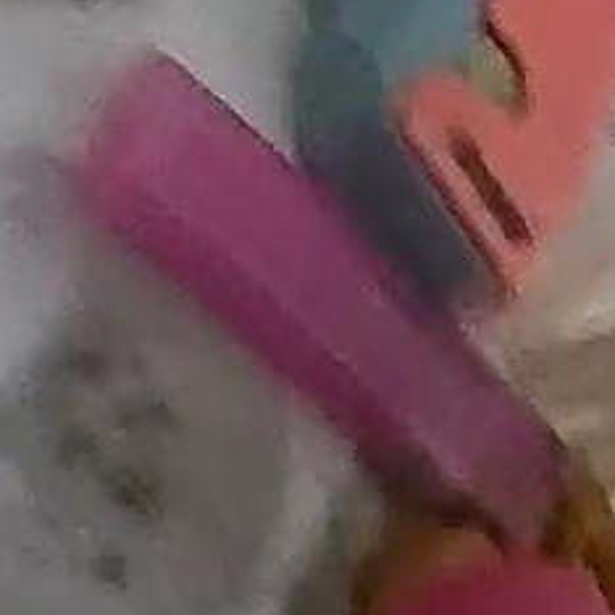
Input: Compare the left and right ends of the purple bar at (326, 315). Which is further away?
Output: right
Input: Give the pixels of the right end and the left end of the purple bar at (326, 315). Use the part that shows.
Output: (541, 528) and (96, 114)
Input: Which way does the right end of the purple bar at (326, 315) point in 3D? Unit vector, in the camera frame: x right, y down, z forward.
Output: (0.68, 0.56, 0.48)
